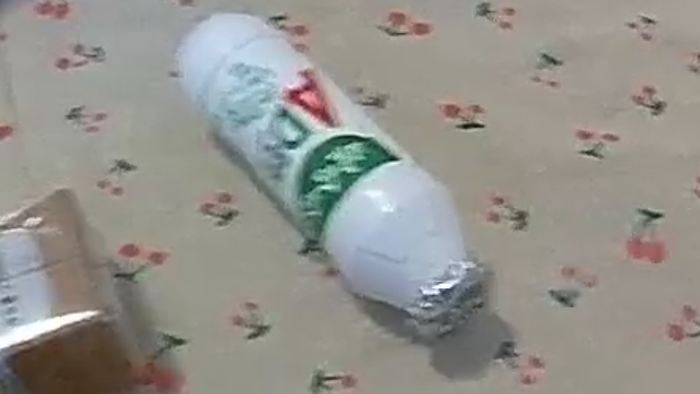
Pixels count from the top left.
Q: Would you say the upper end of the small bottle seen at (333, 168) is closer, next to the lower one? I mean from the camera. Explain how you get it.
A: Ends: upper (194, 25); lower (461, 321)
Axis, lower to upper (right, down, forward): x=-0.60, y=-0.67, z=0.44
Result: nope
